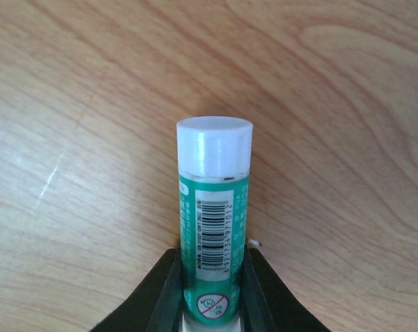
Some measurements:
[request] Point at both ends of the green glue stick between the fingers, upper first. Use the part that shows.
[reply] (212,116) and (212,331)
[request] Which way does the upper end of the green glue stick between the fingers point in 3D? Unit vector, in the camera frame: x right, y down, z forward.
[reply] x=0.00, y=-0.95, z=-0.30
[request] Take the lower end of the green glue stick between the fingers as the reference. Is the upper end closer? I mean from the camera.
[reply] Yes
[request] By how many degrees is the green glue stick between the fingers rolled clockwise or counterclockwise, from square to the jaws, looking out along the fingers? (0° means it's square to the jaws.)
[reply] 0 degrees
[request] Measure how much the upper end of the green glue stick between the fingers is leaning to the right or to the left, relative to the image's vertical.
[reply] 0 degrees
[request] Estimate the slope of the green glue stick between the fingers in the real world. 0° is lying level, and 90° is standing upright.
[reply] 2 degrees
